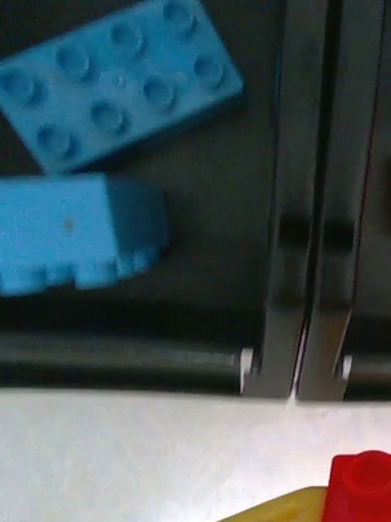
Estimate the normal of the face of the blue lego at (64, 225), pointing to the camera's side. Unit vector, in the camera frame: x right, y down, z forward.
x=-0.12, y=0.09, z=-0.99
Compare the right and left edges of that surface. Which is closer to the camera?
right
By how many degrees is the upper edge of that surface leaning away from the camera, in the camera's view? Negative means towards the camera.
-2
